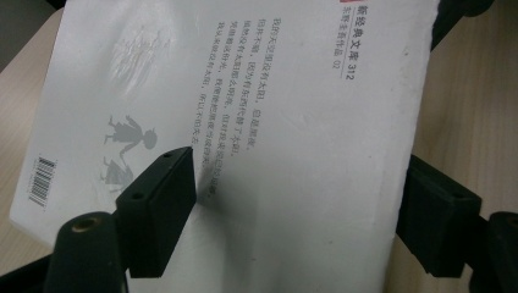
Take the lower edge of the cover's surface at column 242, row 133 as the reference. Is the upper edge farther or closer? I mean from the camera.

Farther

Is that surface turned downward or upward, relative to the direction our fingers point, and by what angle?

Upward by 27°

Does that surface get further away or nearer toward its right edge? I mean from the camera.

Nearer

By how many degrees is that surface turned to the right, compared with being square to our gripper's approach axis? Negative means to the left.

-29

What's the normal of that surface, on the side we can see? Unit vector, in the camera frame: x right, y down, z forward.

(-0.45, -0.14, -0.88)

